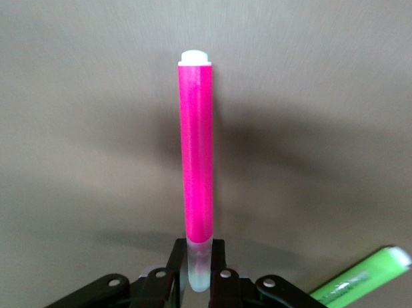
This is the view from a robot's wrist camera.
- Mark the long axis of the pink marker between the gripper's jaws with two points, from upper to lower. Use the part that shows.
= x=195, y=50 and x=201, y=291
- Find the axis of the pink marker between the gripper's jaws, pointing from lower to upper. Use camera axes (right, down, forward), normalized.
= x=-0.01, y=-0.94, z=-0.34
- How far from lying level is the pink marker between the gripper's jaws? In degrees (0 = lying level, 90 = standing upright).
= 1°
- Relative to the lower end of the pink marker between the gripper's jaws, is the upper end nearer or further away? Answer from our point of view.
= Nearer
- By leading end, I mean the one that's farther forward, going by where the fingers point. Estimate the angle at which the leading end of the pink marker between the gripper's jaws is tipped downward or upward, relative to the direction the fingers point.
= 74° downward
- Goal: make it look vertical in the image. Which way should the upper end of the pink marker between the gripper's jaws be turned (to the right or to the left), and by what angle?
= Turn it 1° to the right
